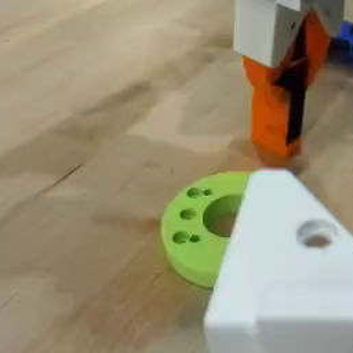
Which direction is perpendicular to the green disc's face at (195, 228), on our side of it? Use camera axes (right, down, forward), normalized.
(-0.12, -0.71, -0.70)
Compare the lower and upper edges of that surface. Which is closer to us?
the lower edge
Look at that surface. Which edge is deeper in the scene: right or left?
the left edge
